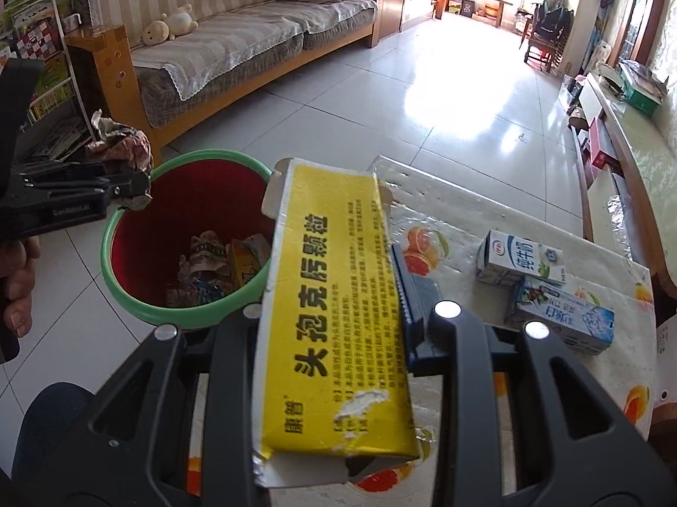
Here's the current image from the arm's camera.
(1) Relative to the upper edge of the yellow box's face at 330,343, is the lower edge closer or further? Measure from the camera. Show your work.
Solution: Normal (right, down, forward): [0.21, -0.61, -0.76]
Result: Closer
